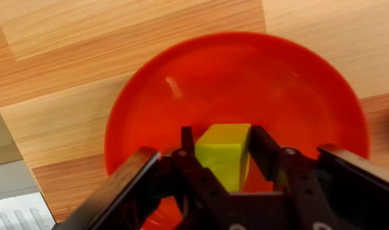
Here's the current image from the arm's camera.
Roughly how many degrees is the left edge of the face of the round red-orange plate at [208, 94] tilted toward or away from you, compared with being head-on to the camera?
2 deg away from me
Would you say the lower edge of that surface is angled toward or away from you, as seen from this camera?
away from me
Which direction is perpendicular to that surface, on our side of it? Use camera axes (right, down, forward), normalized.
[-0.09, 0.31, -0.95]
